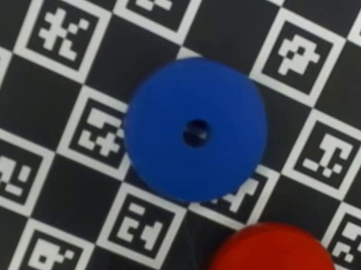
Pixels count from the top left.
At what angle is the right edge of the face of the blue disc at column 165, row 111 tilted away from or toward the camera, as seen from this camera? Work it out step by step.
Normal (right, down, forward): [0.05, 0.08, -1.00]
Result: Away from the camera by 1 degree
